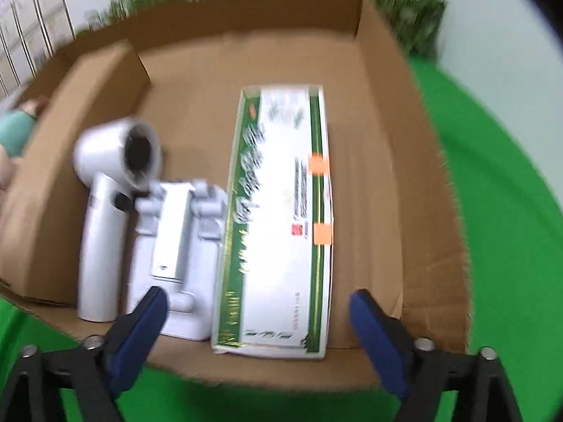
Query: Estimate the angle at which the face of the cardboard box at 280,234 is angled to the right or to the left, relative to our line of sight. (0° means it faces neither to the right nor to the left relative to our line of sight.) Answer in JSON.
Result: {"direction": "left", "degrees": 3}
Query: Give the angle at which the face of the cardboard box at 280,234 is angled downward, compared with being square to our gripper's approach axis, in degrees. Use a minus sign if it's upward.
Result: -32
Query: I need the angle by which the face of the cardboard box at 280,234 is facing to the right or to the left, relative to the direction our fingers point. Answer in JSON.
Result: {"direction": "left", "degrees": 10}
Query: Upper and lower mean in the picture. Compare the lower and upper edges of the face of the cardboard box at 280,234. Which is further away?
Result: upper
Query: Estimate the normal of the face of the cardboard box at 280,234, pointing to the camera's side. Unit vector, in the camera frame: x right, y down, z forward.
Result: [-0.05, -0.32, -0.95]
